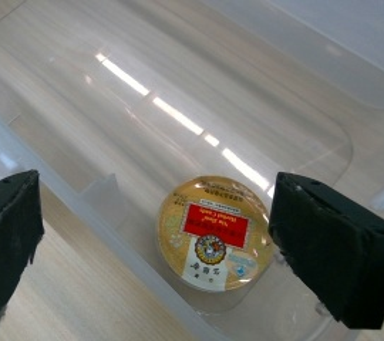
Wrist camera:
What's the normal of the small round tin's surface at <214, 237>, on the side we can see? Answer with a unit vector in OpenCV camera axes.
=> x=0.12, y=-0.35, z=-0.93
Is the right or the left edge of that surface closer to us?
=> Left.
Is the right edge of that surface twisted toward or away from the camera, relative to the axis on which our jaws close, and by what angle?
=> Toward by 5°.
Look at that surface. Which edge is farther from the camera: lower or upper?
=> Upper.
